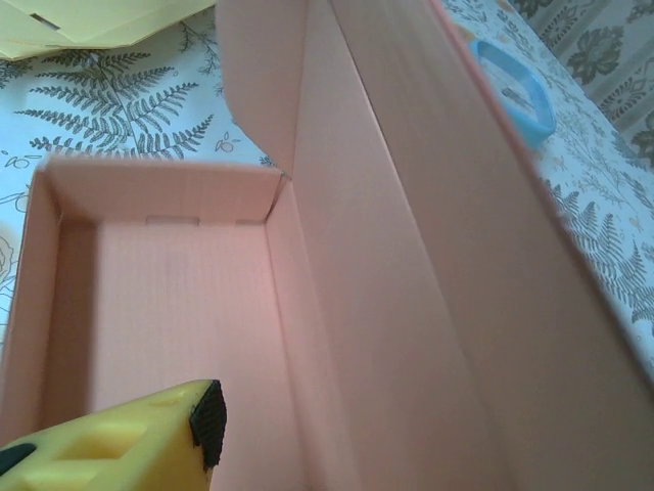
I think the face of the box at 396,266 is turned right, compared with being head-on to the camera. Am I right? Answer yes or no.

No.

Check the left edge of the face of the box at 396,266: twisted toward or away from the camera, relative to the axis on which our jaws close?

Away from the camera.

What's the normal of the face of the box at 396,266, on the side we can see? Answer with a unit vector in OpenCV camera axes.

(-0.91, 0.06, -0.40)

